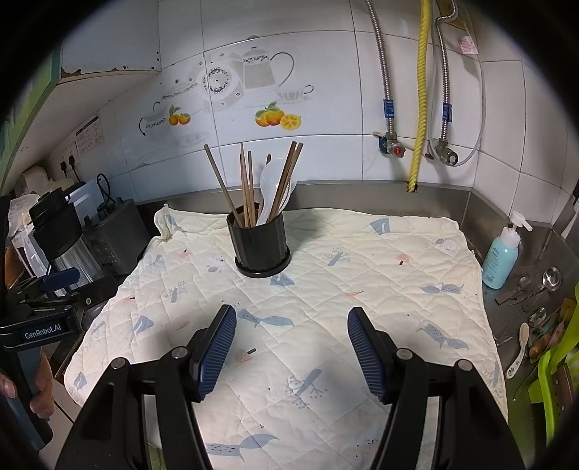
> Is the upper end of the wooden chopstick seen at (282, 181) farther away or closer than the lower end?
closer
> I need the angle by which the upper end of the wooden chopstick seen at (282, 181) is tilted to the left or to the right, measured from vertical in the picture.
right by 16 degrees
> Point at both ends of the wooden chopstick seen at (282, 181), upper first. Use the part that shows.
(294, 140) and (270, 222)
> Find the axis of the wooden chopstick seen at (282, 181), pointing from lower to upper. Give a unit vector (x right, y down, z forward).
[0.28, -0.88, -0.38]
